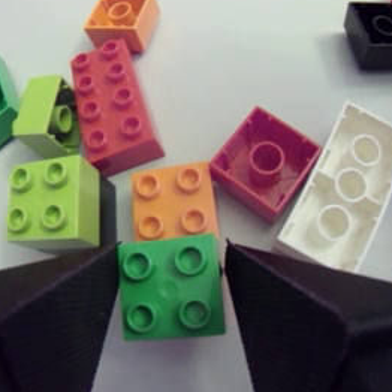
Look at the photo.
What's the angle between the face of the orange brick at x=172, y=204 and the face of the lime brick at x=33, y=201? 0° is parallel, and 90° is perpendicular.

3°.

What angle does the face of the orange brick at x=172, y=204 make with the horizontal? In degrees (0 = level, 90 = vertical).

2°.

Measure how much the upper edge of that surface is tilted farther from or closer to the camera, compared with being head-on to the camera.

16° farther.

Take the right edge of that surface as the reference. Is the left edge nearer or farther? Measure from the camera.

Farther.

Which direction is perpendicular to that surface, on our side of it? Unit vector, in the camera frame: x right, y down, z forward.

x=-0.13, y=-0.30, z=-0.95

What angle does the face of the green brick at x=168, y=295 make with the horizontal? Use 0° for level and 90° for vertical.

10°.

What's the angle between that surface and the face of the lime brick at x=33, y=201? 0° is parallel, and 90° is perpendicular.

7°.

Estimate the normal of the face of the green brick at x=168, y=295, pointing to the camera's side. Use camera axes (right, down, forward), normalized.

x=-0.02, y=-0.17, z=-0.98

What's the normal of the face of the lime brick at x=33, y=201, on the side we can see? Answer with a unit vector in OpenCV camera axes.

x=-0.10, y=-0.26, z=-0.96

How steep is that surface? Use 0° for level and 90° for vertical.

3°.

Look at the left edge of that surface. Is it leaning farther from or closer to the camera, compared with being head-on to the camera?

Farther.

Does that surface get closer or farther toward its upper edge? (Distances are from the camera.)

Farther.

